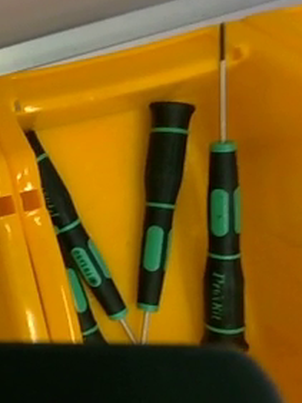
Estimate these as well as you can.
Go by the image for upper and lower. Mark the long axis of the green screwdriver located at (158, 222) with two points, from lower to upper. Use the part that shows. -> (143, 342) and (174, 102)
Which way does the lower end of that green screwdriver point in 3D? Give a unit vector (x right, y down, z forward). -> x=-0.12, y=0.99, z=0.02
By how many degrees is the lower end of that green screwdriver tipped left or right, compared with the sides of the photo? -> left by 7 degrees
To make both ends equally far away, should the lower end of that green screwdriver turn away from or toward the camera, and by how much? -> turn it toward the camera by 3 degrees
